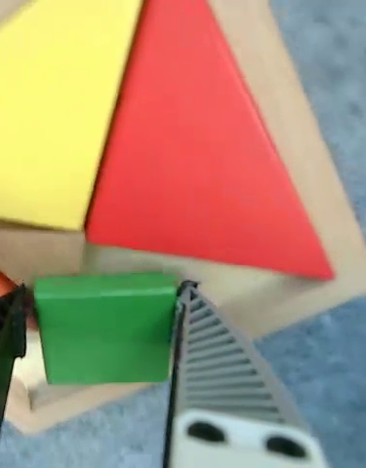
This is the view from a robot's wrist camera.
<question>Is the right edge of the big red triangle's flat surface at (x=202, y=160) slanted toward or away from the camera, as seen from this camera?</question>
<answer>away</answer>
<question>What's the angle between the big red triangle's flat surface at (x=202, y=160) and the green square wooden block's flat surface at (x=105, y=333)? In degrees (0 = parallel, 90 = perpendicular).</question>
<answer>2°</answer>
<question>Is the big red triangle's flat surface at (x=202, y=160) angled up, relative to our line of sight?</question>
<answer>nope</answer>
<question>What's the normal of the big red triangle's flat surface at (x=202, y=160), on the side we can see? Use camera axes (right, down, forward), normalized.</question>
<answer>[0.24, 0.49, -0.84]</answer>
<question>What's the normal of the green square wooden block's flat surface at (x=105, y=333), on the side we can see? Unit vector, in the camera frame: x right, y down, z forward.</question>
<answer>[0.22, 0.52, -0.83]</answer>
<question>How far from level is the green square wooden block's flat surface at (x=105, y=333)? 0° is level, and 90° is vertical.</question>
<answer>0°</answer>
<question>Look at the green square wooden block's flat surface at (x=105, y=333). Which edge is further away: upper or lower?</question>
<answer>lower</answer>
